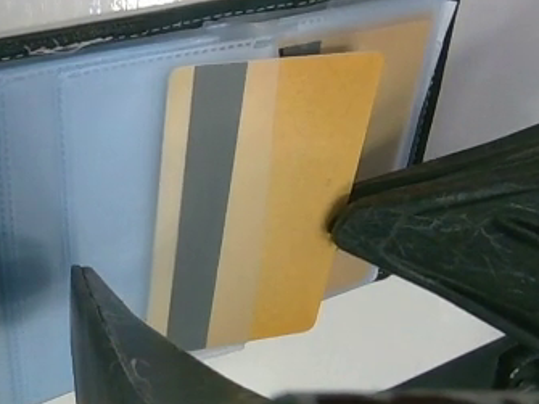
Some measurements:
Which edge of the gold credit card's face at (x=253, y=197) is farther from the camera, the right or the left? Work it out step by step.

Normal (right, down, forward): x=0.47, y=0.48, z=-0.74
Result: the right edge

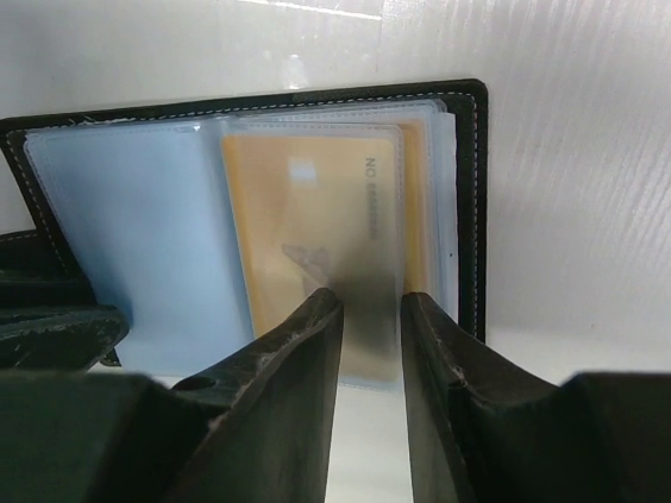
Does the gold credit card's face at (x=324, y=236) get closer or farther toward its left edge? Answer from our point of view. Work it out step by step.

Normal (right, down, forward): x=-0.18, y=0.42, z=-0.89
Result: farther

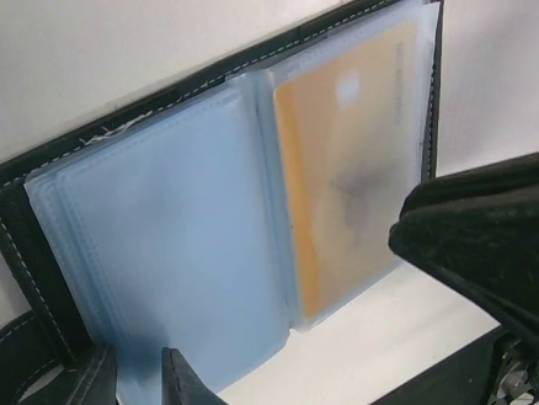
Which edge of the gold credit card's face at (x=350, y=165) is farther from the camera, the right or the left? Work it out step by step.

Normal (right, down, forward): x=0.67, y=0.25, z=-0.70
Result: the right edge

